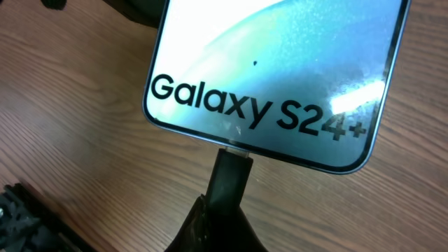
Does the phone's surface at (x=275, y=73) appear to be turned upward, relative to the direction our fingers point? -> yes
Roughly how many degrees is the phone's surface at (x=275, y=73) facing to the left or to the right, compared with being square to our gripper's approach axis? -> 14 deg to the left
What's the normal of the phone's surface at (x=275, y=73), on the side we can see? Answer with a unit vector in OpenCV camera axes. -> [-0.22, -0.04, -0.98]
